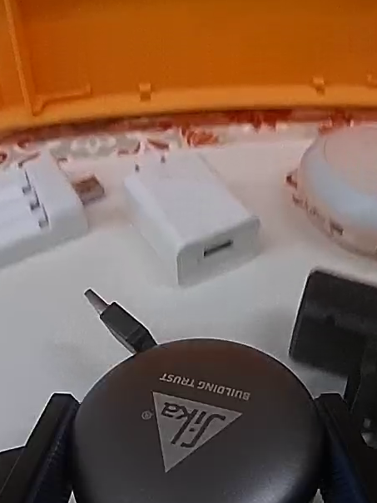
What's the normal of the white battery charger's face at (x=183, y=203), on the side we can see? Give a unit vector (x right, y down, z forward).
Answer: (-0.01, -0.66, -0.75)
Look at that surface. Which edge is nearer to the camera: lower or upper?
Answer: lower
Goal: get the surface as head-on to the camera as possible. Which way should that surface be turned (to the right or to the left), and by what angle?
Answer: turn it right by 2°
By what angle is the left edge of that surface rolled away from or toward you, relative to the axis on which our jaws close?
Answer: away by 1°
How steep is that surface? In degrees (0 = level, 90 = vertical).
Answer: 4°
